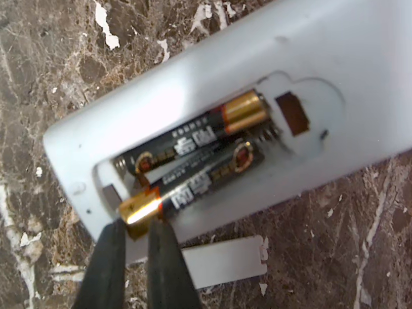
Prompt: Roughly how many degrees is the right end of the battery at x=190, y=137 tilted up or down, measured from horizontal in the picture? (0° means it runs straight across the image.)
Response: 25° up

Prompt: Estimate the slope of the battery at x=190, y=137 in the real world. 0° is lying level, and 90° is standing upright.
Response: 34°

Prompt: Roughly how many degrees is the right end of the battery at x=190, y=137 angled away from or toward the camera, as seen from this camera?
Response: 24° toward the camera

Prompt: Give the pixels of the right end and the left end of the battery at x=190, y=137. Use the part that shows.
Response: x=264, y=102 and x=117, y=172

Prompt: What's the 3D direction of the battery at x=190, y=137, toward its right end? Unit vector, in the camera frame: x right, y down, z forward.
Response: (0.86, -0.37, -0.36)

